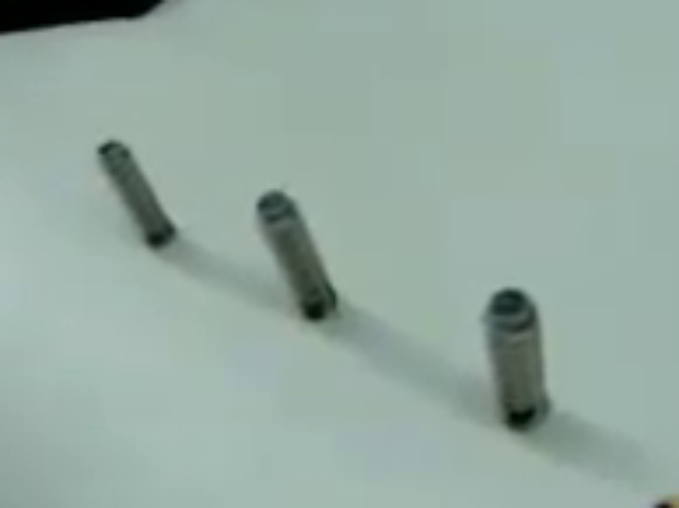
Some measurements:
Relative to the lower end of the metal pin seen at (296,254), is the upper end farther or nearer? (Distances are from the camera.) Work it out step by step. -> Ends: upper (267,192); lower (325,315)
Axis, lower to upper (right, down, forward): (-0.28, -0.66, -0.69)
Result: nearer
